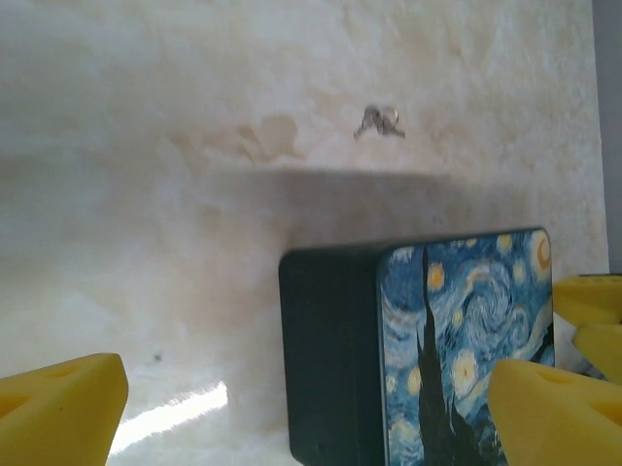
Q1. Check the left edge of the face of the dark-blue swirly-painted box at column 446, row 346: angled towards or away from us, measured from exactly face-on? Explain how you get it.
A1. Normal (right, down, forward): (0.61, -0.02, -0.79)
Result: towards

